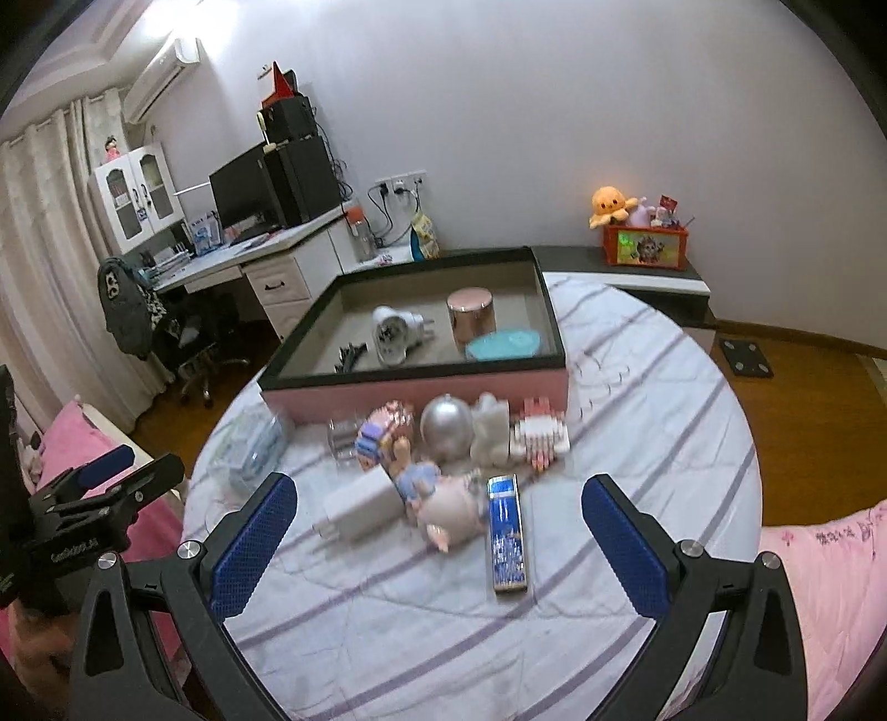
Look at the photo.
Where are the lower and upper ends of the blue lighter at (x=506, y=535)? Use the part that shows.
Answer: (x=510, y=594) and (x=501, y=476)
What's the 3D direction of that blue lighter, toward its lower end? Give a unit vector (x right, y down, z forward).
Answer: [-0.02, 0.63, -0.78]
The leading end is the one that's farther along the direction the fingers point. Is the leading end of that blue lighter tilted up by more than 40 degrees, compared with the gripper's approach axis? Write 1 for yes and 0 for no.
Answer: 0
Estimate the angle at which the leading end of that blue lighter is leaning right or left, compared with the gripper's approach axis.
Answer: right by 2 degrees
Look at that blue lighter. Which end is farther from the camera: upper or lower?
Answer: the upper end
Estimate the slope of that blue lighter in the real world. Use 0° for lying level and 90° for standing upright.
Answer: 1 degree
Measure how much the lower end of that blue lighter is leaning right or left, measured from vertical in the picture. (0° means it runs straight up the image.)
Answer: right by 4 degrees
